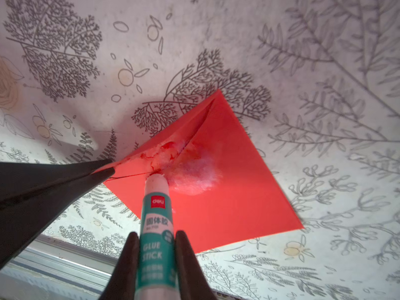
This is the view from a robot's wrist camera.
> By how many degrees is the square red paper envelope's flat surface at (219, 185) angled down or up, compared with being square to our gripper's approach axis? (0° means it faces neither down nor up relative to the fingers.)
down by 7°
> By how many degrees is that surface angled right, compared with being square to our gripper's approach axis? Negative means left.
-9
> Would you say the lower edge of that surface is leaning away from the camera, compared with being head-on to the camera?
yes
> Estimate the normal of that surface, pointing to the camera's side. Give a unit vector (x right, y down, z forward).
[0.04, 0.55, -0.83]
